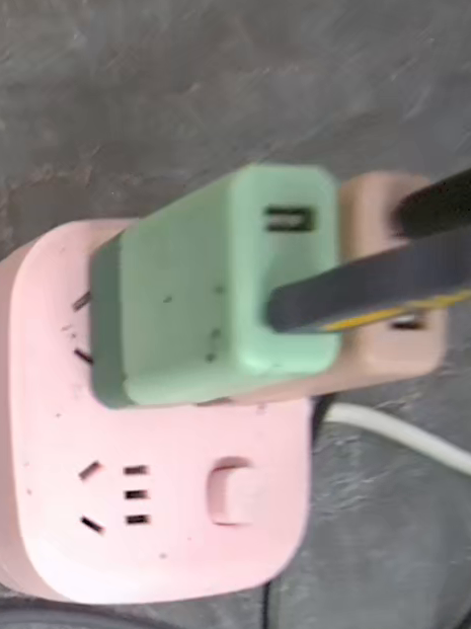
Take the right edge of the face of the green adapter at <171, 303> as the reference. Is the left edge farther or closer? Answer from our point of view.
farther
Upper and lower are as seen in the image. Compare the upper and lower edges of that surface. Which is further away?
upper
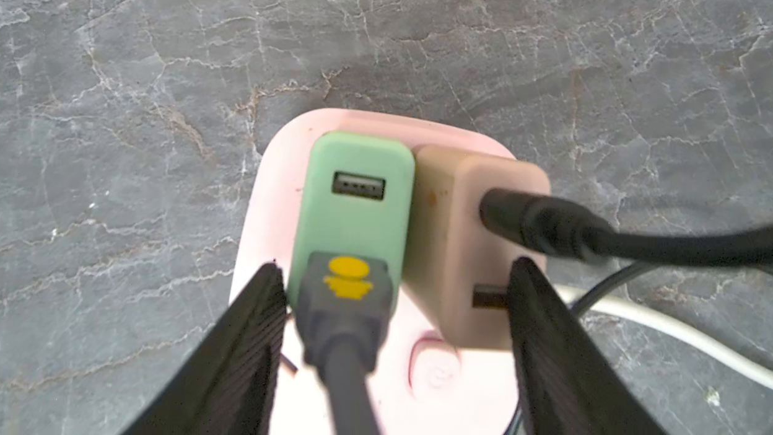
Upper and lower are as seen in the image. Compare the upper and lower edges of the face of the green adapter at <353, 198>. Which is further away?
lower
